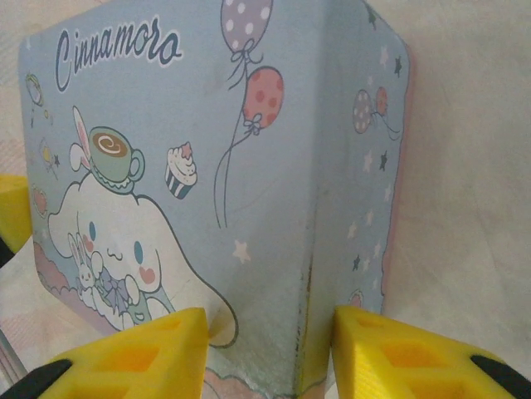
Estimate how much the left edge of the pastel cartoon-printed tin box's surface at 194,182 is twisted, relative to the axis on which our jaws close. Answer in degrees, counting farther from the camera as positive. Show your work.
Normal (right, down, forward): (-0.62, 0.11, -0.78)
Line between the fingertips: (1.00, -0.01, 0.00)
Result: 38

